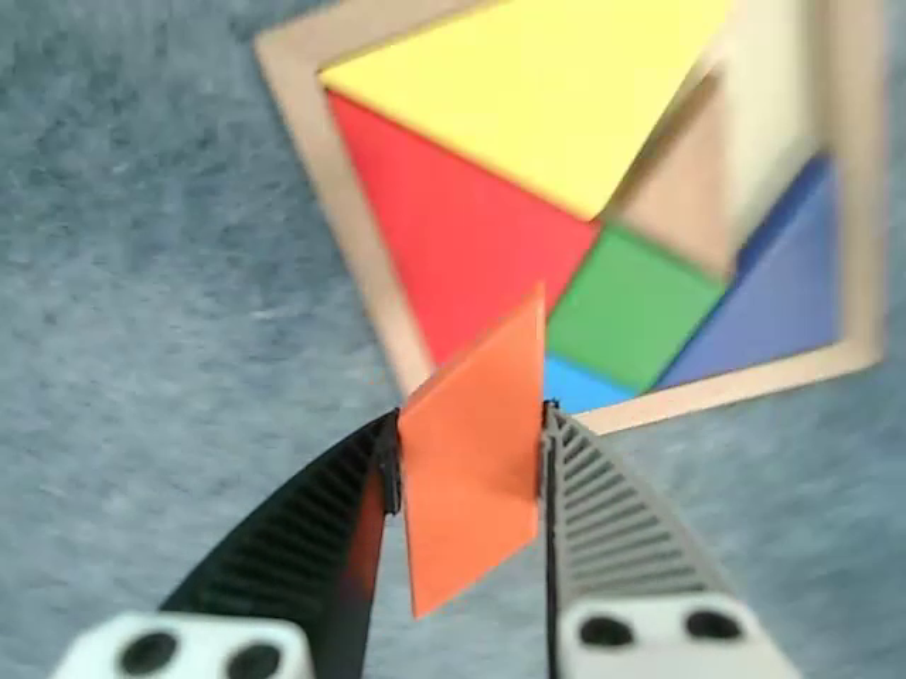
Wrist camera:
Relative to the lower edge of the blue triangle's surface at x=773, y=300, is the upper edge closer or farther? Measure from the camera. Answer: Closer
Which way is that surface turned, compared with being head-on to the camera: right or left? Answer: Right
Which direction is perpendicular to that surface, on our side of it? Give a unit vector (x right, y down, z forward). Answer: [0.11, 0.55, -0.83]
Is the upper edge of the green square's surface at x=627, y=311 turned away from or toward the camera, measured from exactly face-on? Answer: Toward the camera
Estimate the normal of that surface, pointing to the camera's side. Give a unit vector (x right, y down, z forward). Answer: [-0.06, 0.47, -0.88]
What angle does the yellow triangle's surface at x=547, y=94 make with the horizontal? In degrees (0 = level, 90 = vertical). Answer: 1 degree
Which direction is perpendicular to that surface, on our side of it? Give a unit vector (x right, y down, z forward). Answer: [-0.08, 0.45, -0.89]
